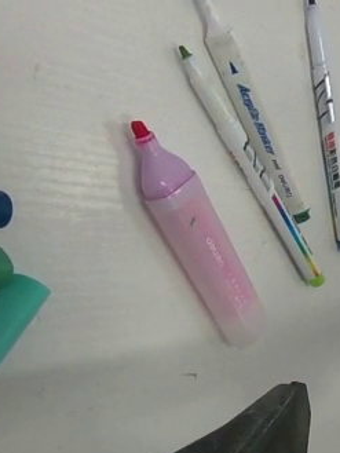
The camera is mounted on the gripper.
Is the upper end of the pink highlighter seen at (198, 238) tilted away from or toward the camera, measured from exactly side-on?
Toward
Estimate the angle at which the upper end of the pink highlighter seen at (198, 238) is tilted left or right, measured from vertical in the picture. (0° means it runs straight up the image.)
28° left
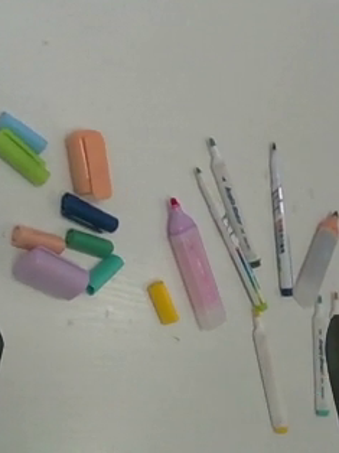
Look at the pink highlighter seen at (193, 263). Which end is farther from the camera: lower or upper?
Lower
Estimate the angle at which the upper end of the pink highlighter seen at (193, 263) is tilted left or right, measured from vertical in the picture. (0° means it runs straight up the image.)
19° left
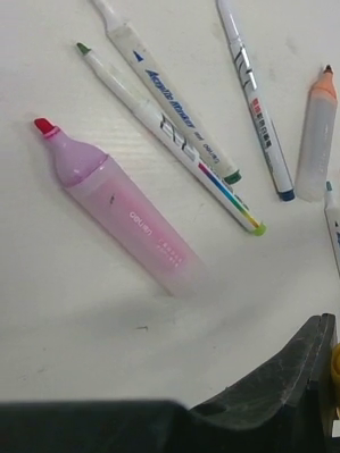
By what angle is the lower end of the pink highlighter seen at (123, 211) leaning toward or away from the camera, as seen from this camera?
19° away
